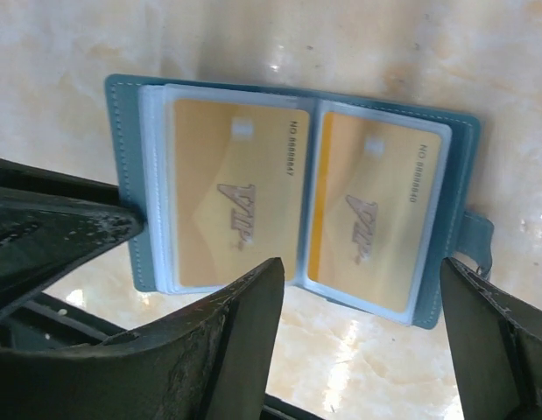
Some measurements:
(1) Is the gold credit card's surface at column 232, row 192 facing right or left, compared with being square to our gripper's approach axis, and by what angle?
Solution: 21° right.
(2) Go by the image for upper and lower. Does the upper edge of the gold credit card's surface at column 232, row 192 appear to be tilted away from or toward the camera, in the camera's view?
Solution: Toward the camera.
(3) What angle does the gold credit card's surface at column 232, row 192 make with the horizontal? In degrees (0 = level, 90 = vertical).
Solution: 34°.
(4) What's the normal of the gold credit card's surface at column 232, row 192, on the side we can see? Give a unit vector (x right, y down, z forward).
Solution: x=0.10, y=0.37, z=-0.92
